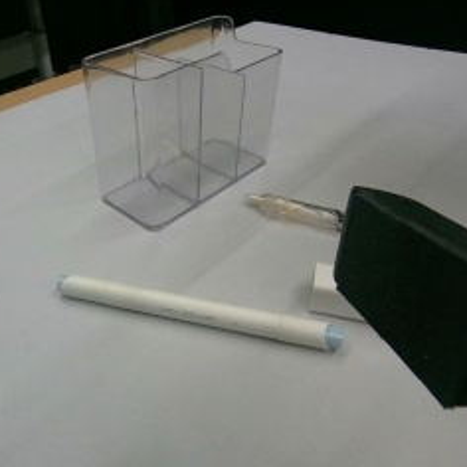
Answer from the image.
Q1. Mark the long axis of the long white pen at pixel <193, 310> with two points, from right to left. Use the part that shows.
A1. <341, 338> and <58, 283>

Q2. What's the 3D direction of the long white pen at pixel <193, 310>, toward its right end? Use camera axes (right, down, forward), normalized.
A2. x=0.99, y=0.14, z=-0.08

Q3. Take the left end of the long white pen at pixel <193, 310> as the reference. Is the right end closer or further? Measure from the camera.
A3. closer

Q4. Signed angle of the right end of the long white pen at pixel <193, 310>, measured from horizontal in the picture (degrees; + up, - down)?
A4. -11

